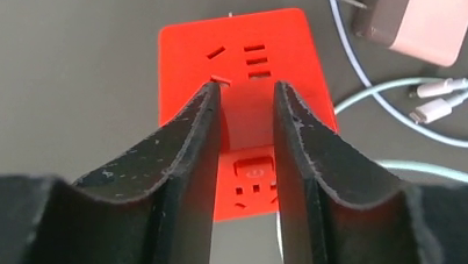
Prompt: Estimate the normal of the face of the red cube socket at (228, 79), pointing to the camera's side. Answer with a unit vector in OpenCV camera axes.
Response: x=-0.05, y=-0.42, z=-0.91

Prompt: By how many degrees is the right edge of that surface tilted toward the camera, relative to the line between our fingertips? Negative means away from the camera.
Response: 1

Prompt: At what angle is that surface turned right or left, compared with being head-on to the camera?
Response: 4° left

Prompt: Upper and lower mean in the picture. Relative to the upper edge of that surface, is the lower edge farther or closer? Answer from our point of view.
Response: closer

